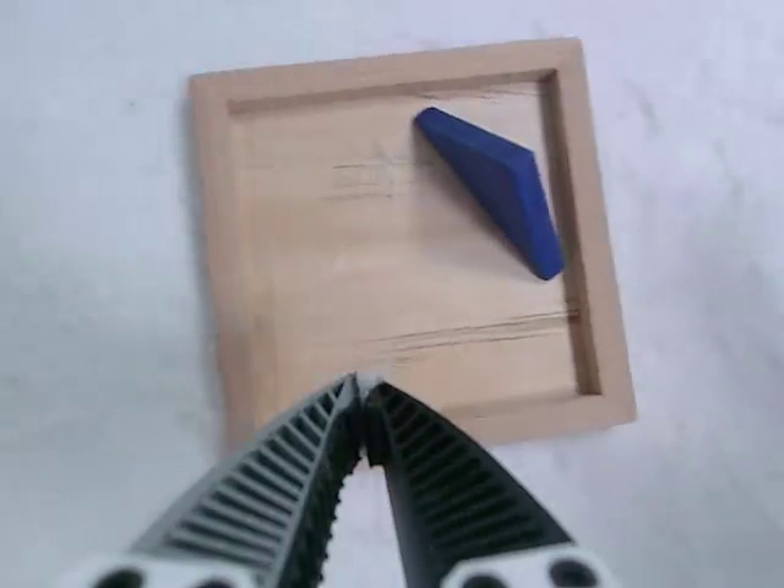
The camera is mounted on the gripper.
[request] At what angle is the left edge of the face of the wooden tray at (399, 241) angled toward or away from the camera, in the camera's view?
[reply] 6° toward the camera
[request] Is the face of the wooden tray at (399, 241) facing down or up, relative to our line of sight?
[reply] up
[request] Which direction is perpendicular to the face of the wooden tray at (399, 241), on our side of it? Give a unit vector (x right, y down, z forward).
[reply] [0.08, -0.08, -0.99]
